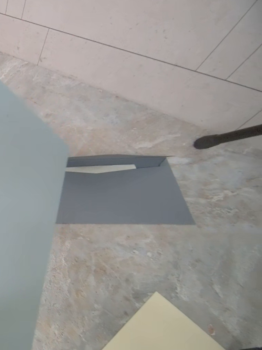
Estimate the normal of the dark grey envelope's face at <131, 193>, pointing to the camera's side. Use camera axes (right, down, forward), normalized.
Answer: x=0.47, y=-0.54, z=-0.70
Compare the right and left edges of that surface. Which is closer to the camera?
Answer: Left
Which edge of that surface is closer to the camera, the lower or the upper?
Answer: Lower
